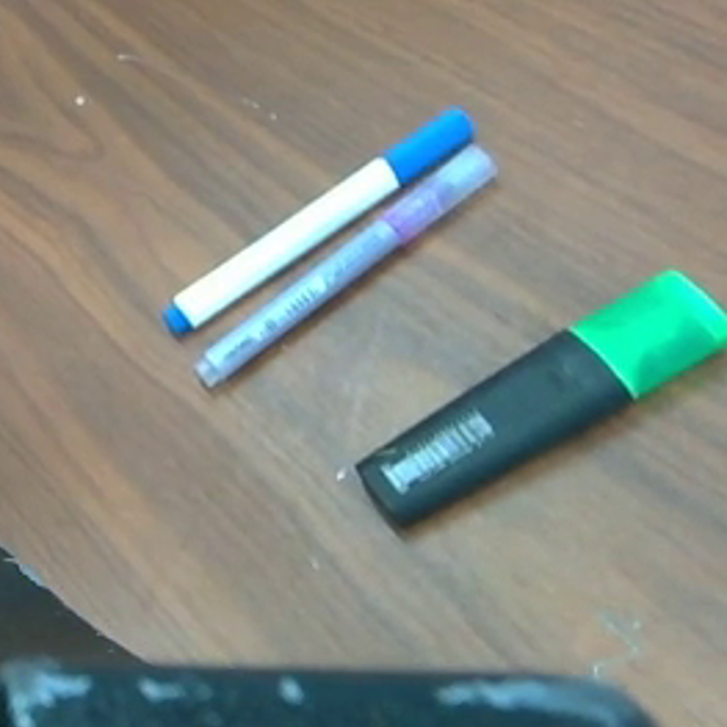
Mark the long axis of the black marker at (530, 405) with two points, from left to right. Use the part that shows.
(373, 501) and (709, 297)
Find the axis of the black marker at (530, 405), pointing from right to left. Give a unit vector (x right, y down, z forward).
x=-0.82, y=0.57, z=-0.09
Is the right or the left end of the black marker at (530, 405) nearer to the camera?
Left.
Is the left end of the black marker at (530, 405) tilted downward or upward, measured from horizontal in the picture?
Down.
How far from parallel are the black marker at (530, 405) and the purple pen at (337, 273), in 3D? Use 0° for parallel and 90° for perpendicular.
6°.
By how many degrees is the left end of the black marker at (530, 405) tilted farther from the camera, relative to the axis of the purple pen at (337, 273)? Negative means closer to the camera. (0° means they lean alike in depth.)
5
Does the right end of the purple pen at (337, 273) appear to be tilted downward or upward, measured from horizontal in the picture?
Up.
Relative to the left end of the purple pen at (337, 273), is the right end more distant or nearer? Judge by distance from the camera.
More distant.
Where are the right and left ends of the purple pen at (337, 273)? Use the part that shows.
(489, 158) and (198, 378)
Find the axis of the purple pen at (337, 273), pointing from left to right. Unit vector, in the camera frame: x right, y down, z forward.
x=0.76, y=-0.62, z=0.18
